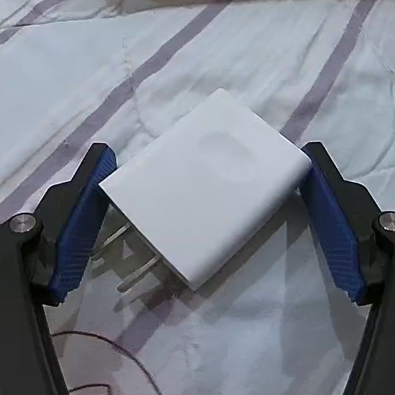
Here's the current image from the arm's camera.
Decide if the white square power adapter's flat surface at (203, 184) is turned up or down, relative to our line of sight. Up
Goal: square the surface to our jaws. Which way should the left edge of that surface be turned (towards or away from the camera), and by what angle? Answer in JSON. {"turn": "away", "degrees": 1}
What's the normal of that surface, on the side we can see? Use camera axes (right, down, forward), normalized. [0.02, -0.33, -0.94]
